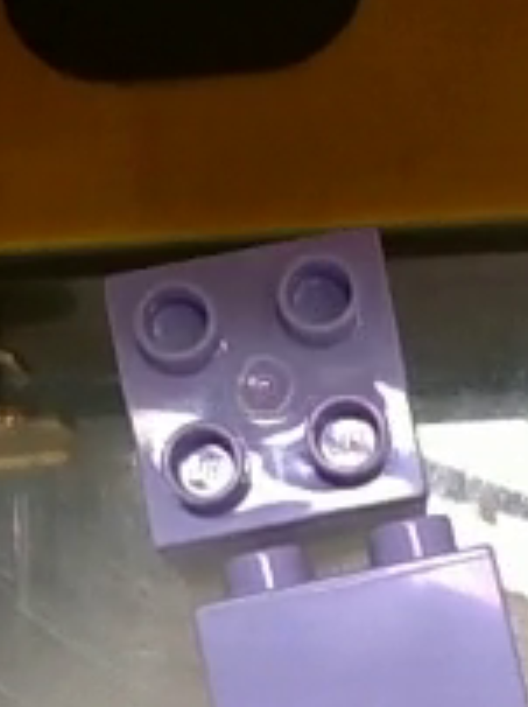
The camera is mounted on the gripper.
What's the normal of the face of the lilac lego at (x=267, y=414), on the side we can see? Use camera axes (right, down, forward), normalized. [-0.07, -0.28, -0.96]
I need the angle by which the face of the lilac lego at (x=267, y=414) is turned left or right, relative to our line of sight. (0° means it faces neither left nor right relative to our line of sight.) left by 4°
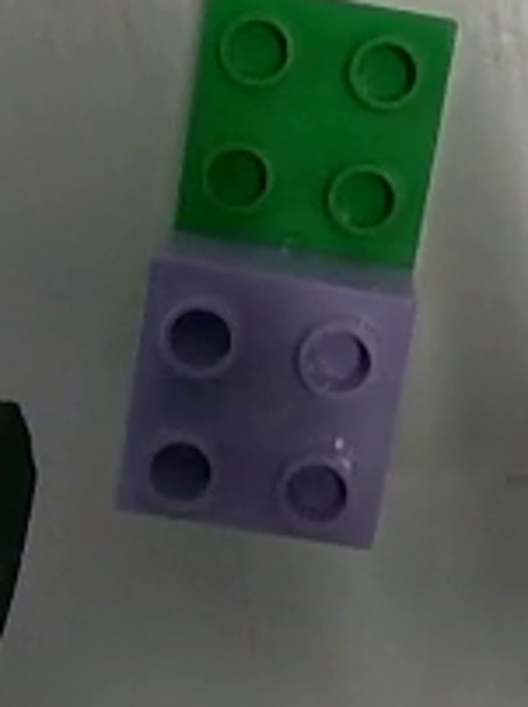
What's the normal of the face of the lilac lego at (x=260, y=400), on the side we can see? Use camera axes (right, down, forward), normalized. [-0.08, 0.25, -0.96]
